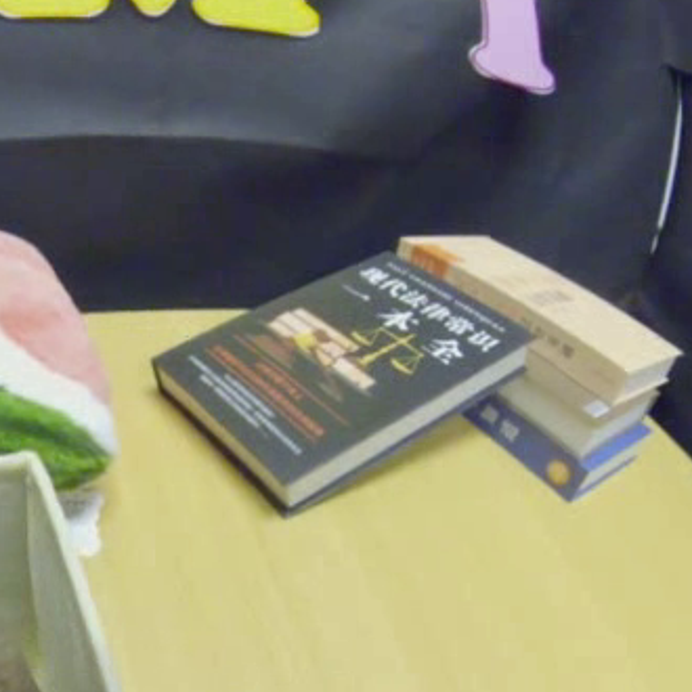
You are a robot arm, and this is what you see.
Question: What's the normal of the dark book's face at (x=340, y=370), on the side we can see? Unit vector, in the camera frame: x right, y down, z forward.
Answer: [0.02, -0.76, -0.65]

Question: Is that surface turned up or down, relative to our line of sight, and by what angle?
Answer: up by 47 degrees

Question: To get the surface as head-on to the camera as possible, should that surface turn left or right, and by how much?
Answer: turn it left by 1 degree

